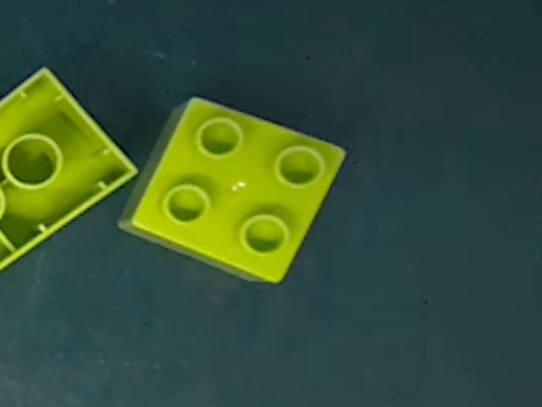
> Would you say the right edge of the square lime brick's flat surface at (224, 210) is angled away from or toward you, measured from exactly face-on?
away
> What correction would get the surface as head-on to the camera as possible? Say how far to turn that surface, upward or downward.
turn it down by 7°
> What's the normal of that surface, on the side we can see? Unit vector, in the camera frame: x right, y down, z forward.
x=0.25, y=-0.13, z=-0.96
